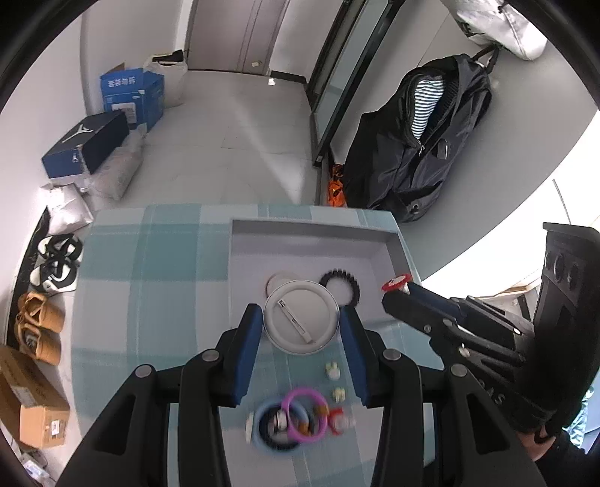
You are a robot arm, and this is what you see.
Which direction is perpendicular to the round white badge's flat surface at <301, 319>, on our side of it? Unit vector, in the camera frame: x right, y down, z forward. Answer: [-0.05, -0.44, -0.90]
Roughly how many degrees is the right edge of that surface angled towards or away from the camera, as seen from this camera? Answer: 3° towards
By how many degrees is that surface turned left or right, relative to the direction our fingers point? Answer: 5° left
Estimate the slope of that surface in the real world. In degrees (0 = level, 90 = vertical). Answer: 21°
